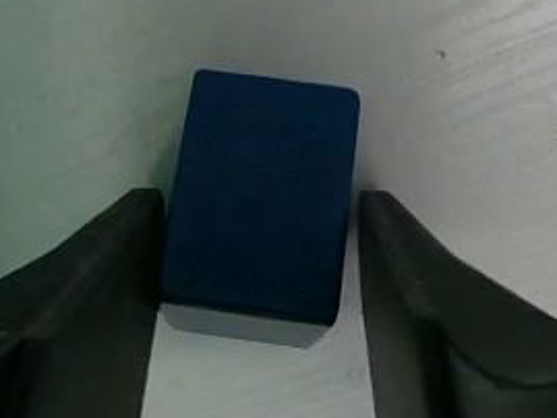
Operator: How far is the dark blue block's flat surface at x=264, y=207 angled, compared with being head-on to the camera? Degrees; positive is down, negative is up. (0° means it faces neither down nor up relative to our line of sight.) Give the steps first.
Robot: Normal (right, down, forward): (0.02, -0.05, -1.00)
Result: -3
